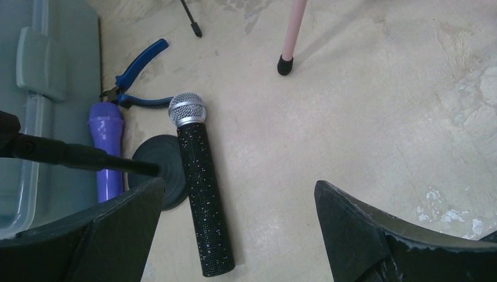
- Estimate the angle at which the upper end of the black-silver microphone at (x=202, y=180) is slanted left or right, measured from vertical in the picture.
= left by 10 deg
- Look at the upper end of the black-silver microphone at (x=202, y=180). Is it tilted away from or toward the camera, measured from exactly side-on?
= away from the camera
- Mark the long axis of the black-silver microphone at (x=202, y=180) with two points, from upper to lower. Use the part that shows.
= (x=186, y=92) and (x=219, y=274)
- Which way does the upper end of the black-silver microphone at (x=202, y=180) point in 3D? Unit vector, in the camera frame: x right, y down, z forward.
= [-0.22, -0.94, 0.25]
